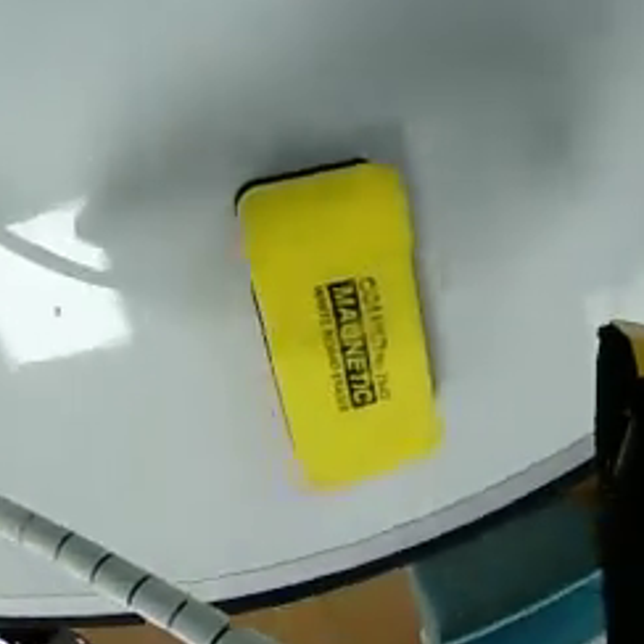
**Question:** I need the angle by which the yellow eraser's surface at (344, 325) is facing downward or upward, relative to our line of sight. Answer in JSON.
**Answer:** {"direction": "down", "degrees": 20}

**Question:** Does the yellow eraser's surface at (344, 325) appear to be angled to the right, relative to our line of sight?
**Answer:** yes

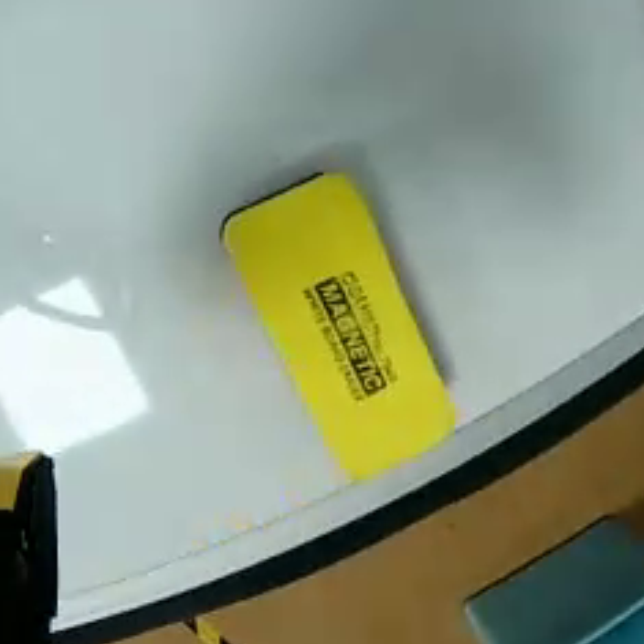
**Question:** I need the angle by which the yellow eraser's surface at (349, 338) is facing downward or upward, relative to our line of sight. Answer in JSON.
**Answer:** {"direction": "down", "degrees": 16}

